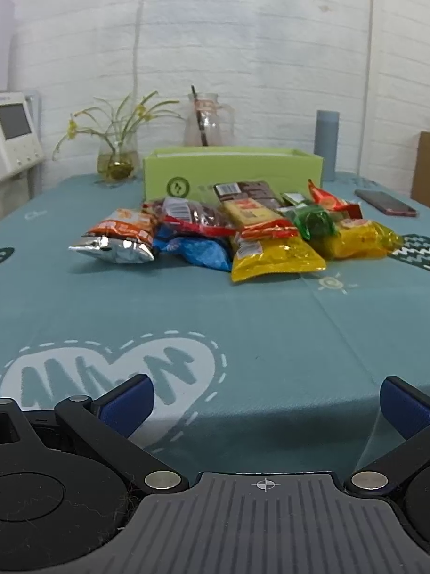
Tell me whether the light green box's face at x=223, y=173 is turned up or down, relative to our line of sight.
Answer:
Down.
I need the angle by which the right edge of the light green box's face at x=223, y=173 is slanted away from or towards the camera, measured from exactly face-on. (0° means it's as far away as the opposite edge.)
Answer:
5 degrees away from the camera.
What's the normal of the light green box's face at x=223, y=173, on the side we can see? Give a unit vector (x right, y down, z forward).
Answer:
x=0.07, y=0.45, z=-0.89
